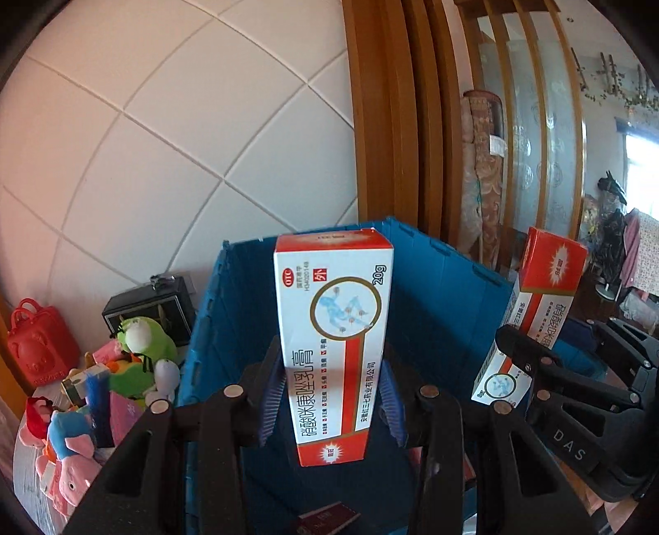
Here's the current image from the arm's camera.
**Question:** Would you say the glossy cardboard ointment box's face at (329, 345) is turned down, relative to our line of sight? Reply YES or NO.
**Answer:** YES

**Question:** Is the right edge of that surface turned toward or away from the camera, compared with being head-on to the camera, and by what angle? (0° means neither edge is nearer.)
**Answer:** 8 degrees away from the camera

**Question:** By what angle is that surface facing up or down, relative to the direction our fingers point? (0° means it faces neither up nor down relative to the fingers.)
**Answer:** 4 degrees down

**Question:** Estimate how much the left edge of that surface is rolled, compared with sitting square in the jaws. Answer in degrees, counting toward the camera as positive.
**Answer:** 6

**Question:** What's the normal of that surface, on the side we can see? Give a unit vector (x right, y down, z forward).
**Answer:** (0.11, 0.29, -0.95)

